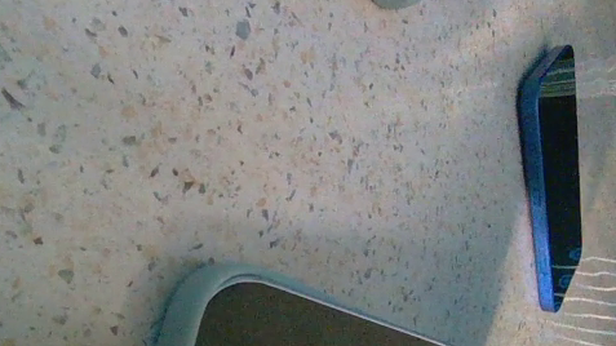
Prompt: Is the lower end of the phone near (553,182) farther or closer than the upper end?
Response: farther

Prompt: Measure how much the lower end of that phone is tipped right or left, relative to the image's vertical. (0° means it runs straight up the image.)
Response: right by 4°

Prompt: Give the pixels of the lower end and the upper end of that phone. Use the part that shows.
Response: (561,312) and (544,50)

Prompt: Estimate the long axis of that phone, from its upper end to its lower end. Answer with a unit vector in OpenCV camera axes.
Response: x=0.25, y=0.91, z=0.34

